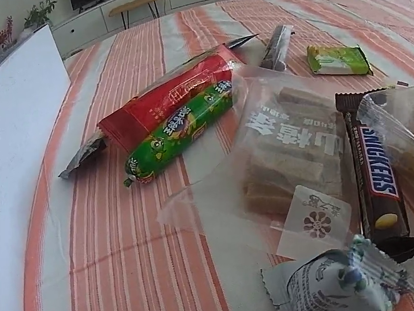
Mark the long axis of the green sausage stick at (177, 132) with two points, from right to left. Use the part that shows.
(234, 85) and (125, 184)
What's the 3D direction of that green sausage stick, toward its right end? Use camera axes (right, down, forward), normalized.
(0.64, -0.64, 0.42)
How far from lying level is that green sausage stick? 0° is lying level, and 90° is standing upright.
3°
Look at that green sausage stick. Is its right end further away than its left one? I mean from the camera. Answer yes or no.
Yes
